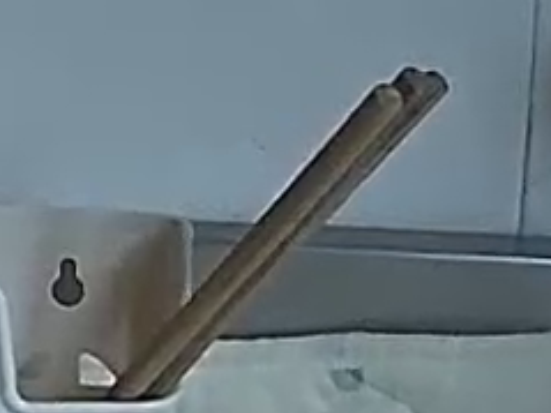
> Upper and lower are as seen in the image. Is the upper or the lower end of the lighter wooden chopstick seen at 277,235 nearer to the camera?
upper
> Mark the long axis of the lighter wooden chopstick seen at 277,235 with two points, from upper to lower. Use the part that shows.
428,65 and 121,403
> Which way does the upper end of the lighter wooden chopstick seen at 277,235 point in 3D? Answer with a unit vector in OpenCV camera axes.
[0.58, -0.64, -0.51]
